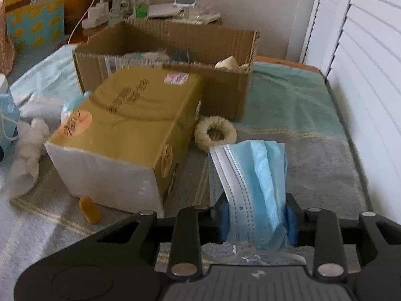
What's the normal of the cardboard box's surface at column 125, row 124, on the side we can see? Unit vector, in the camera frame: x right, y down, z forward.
[0.03, -0.71, -0.70]
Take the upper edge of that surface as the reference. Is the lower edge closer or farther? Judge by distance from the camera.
Closer.
